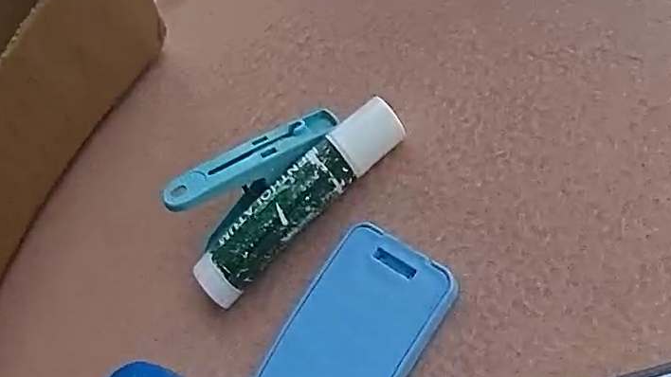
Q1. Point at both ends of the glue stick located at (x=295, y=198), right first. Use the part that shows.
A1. (x=394, y=112) and (x=205, y=292)

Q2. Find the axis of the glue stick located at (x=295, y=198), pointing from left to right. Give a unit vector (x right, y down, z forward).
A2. [0.76, -0.65, 0.05]

